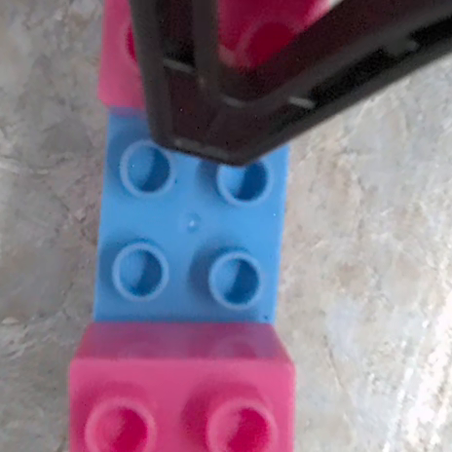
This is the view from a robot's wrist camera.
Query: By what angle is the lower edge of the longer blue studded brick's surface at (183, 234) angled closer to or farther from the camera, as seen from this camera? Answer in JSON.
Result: {"direction": "farther", "degrees": 1}
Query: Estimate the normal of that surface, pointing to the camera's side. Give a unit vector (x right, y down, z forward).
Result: x=0.03, y=0.01, z=-1.00
